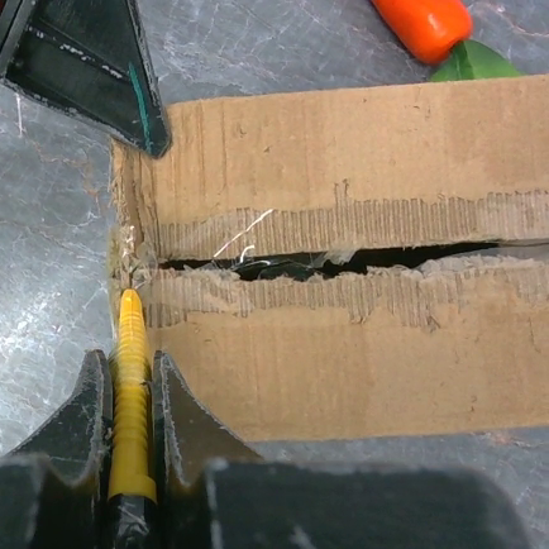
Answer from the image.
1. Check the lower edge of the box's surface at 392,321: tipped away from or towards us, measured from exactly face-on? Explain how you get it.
Normal (right, down, forward): x=0.23, y=-0.23, z=-0.94
Result: Towards us.
